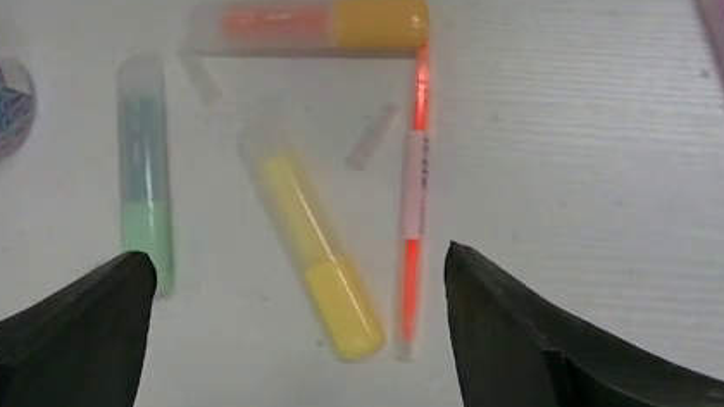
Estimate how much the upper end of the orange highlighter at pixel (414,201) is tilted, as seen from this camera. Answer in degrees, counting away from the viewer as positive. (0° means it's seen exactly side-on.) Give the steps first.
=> Ends: upper (423,47); lower (405,358)
Axis, lower to upper (right, down, forward): (0.07, -1.00, 0.04)
Result: 3
